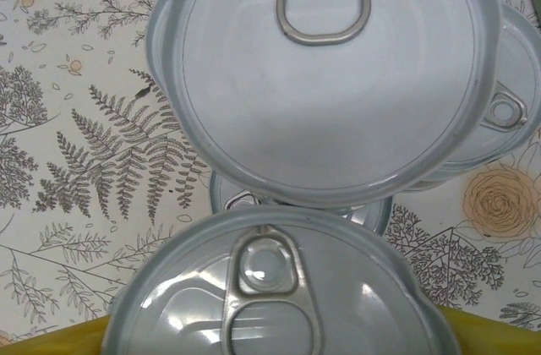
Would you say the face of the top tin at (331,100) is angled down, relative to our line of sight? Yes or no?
No.

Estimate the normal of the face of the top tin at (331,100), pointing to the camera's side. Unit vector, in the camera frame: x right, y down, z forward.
x=-0.11, y=-0.15, z=-0.98

